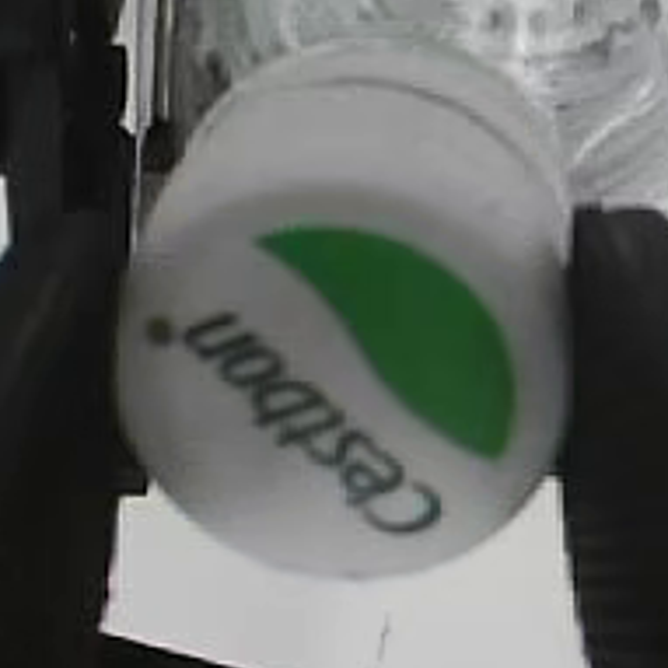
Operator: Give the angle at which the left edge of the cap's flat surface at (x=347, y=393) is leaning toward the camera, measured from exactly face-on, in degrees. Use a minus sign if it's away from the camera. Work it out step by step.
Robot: Normal (right, down, forward): (-0.10, 0.44, -0.89)
Result: -6
